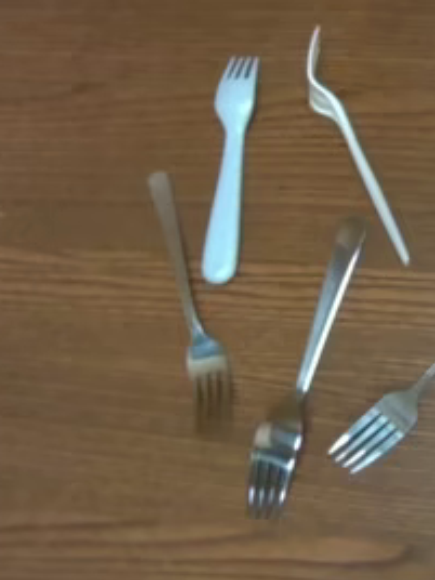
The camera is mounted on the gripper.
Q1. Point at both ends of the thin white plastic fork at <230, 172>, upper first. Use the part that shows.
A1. <240, 54> and <220, 283>

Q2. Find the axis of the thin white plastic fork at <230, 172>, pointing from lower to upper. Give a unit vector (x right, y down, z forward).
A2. x=0.10, y=-0.95, z=0.31

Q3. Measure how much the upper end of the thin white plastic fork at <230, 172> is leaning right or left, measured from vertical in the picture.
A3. right by 5 degrees

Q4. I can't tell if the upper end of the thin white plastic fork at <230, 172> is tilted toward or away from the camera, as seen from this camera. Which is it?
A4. away

